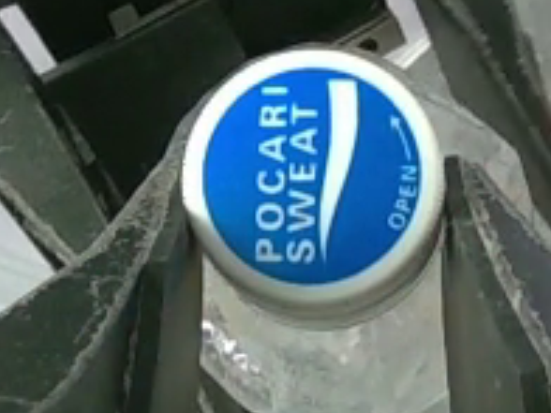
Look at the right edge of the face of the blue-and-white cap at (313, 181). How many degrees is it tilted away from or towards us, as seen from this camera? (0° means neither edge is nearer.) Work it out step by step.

Normal (right, down, forward): x=-0.09, y=-0.17, z=-0.98
Result: 3° towards us.

